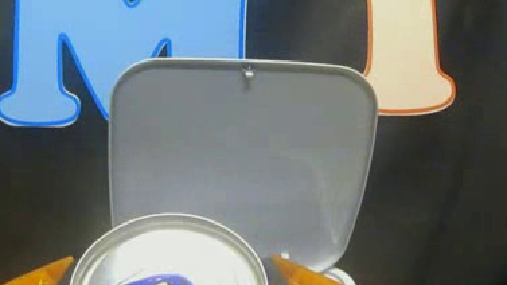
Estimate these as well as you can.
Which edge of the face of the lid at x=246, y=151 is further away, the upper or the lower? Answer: Lower
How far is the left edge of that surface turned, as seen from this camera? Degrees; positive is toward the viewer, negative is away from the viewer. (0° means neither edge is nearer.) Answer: 5
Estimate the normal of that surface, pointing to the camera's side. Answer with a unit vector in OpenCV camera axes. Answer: [0.09, 0.35, -0.93]
